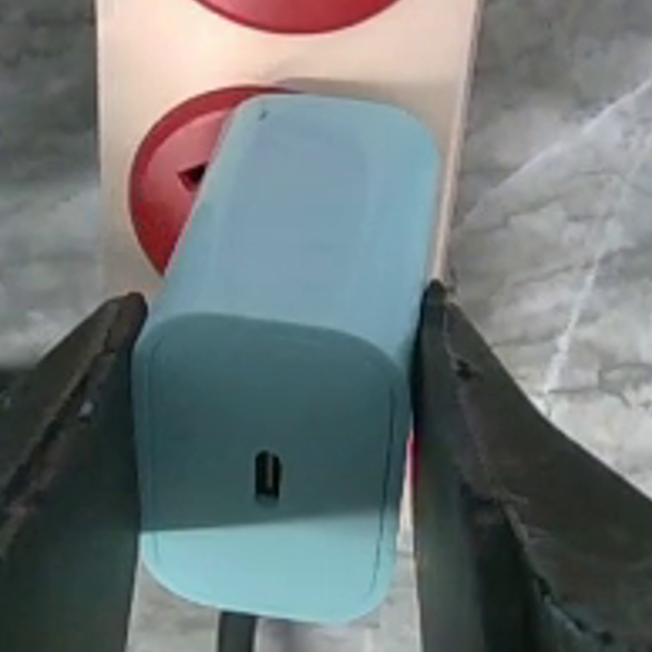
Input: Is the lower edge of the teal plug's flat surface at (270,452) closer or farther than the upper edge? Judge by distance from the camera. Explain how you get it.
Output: Normal (right, down, forward): (-0.13, 0.58, -0.81)
Result: farther
